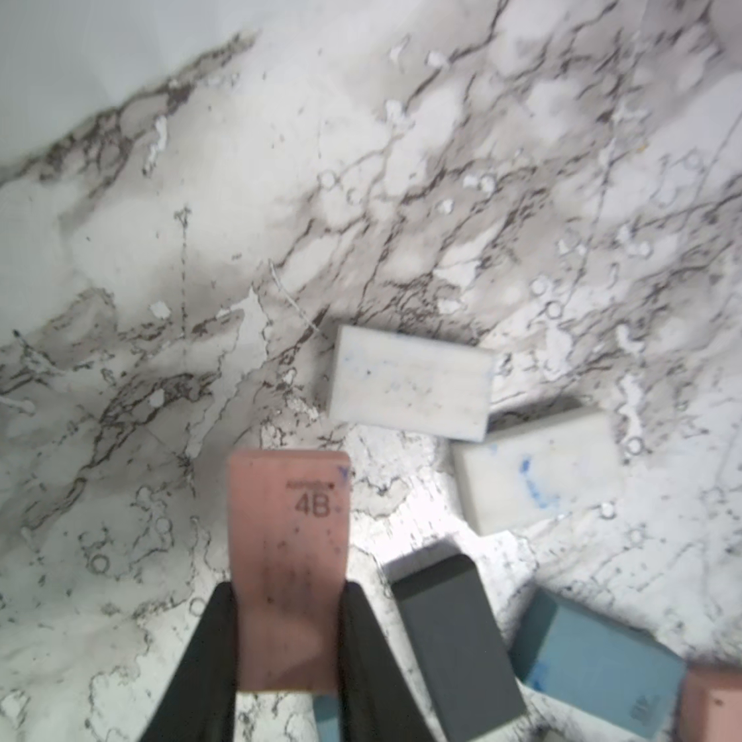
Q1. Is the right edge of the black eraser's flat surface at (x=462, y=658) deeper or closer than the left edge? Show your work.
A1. Normal (right, down, forward): x=0.24, y=0.11, z=-0.96
Result: deeper

